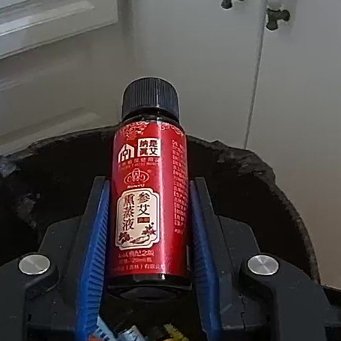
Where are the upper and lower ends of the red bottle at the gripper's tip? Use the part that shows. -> 150,77 and 149,299
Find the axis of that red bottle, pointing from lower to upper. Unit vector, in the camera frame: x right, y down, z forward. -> x=-0.02, y=-0.88, z=0.48
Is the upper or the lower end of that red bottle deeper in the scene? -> Upper
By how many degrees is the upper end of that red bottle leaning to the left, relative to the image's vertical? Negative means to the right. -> 0
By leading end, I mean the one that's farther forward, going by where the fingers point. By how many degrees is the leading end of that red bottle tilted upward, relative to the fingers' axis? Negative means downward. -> 35
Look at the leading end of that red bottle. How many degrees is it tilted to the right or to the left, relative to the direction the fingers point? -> 0°
